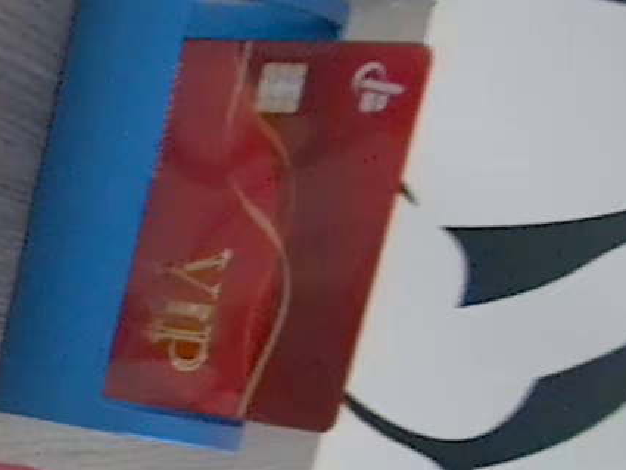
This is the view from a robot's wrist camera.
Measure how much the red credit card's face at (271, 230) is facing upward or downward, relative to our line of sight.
Up by 7°
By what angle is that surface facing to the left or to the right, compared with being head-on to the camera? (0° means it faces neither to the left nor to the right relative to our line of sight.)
Right by 21°
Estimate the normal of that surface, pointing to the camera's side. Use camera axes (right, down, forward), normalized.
x=0.37, y=-0.10, z=-0.92
